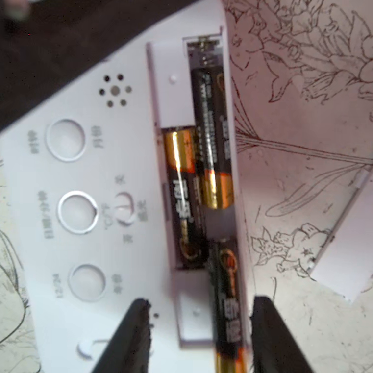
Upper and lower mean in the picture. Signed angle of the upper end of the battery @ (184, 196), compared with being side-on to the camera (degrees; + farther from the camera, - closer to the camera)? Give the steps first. Ends: upper (175, 128); lower (194, 268)
Axis, lower to upper (right, down, forward): [-0.14, -0.95, -0.27]
Result: -18
